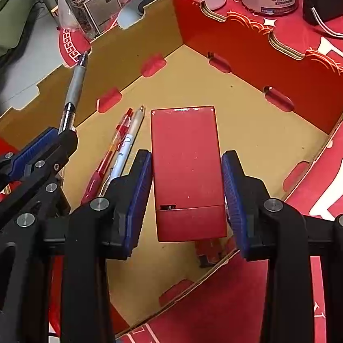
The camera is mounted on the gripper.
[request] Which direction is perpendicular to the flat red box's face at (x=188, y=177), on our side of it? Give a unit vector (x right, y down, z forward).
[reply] [-0.02, -0.10, -0.99]
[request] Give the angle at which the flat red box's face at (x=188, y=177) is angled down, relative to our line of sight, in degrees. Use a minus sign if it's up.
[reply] -4
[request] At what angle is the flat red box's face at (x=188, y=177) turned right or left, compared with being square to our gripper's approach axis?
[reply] 3° right
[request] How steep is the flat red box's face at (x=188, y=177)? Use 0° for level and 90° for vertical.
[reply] 20°
